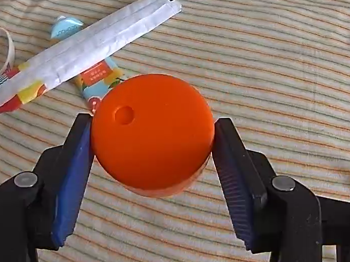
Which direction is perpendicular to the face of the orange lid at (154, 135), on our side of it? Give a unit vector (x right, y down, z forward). x=-0.04, y=-0.17, z=-0.99
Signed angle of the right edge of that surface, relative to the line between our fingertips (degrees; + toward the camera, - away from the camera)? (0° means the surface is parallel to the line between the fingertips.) 7
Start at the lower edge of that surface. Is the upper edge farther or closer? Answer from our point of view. farther
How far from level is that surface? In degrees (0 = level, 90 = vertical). 13 degrees
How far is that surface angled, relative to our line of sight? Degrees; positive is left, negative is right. 6
